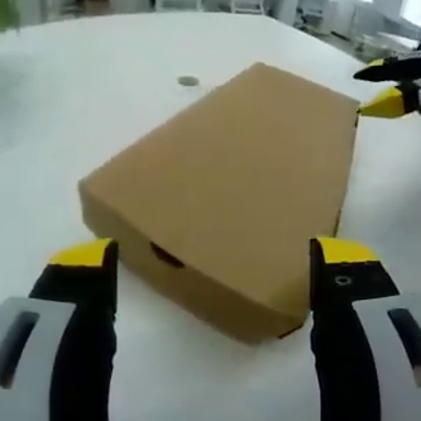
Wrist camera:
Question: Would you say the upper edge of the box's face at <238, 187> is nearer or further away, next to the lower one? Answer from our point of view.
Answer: Further away

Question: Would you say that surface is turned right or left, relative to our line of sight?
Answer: Right

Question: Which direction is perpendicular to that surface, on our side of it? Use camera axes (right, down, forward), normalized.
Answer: x=0.13, y=-0.59, z=-0.80

